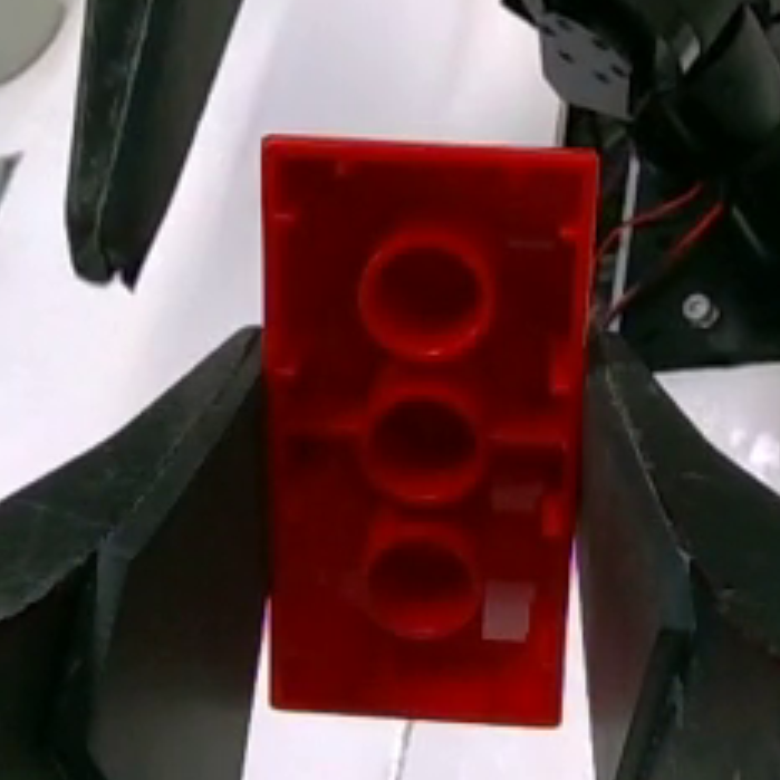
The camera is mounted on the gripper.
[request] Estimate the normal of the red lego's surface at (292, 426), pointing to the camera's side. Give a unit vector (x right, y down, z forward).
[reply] [-0.14, 0.40, -0.90]
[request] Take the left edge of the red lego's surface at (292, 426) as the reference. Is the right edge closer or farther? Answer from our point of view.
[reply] closer
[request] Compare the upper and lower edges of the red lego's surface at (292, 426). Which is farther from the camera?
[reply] lower
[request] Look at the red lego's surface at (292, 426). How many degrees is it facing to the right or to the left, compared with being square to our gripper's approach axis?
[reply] 5° left
